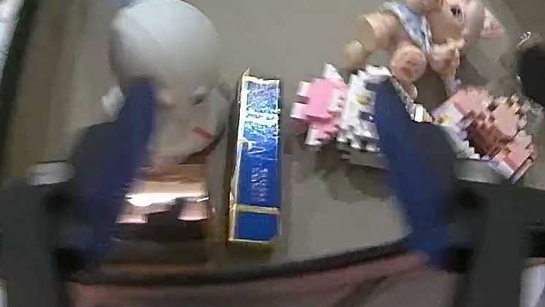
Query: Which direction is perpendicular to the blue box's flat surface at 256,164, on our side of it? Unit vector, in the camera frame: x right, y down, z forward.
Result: [0.14, -0.40, -0.91]
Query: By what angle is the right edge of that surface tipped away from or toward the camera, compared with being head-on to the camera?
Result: Away from the camera by 7 deg
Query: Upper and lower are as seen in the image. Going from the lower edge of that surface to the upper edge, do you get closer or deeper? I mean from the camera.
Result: Deeper
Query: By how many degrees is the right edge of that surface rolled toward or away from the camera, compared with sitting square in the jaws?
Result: Away from the camera by 6 deg
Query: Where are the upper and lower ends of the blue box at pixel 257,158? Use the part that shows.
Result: 261,72 and 253,243
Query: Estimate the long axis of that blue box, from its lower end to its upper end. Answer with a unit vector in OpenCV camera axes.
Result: [0.02, -0.91, 0.41]
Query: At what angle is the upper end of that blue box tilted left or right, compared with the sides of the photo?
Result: Right by 3 deg
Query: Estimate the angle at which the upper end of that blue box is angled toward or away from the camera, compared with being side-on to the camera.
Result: Away from the camera by 24 deg
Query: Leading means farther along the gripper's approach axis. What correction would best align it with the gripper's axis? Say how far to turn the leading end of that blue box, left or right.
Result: Turn it left by 3 deg
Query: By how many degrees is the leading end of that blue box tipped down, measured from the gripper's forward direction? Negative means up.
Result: -27
